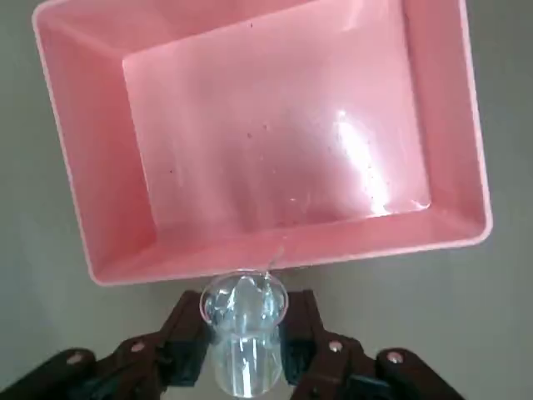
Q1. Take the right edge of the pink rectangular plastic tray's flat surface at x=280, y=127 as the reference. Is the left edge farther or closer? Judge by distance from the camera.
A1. Farther.

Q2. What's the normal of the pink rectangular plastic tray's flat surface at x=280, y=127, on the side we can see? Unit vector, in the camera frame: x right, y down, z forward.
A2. [-0.20, 0.11, -0.97]

